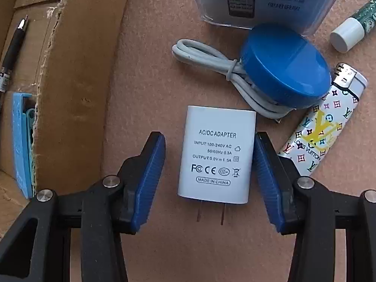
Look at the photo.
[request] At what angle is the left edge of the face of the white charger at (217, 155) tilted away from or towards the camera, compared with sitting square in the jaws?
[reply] 4° away from the camera.
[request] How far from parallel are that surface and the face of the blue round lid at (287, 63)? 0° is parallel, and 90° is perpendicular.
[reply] 30°.
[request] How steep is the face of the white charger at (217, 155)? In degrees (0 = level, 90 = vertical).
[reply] 6°.
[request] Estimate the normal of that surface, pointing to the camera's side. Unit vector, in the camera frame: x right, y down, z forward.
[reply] x=-0.14, y=-0.02, z=-0.99
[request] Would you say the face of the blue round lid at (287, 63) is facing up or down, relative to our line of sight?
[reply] Up.
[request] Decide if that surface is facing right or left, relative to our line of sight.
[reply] Right.
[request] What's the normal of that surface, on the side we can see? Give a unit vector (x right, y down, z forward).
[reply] x=0.22, y=-0.38, z=-0.90
